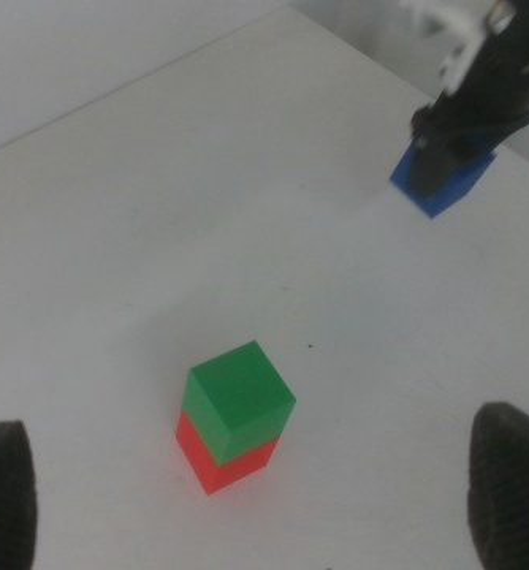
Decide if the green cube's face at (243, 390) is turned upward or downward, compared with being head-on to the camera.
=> up
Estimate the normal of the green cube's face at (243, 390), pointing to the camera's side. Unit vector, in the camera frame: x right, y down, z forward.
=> (0.15, -0.52, -0.84)
